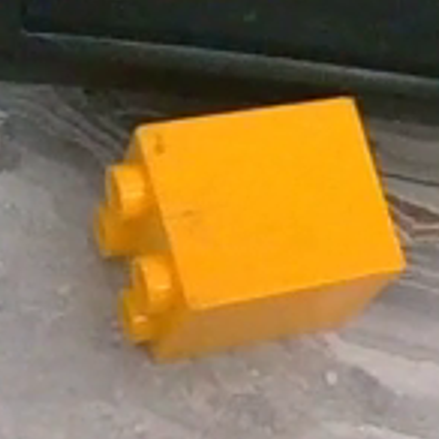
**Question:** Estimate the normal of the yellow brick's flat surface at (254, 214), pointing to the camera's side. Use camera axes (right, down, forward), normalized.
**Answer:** x=0.22, y=-0.37, z=-0.90

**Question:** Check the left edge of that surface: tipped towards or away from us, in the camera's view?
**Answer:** Towards us.

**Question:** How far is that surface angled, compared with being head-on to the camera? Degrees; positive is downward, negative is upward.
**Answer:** -23

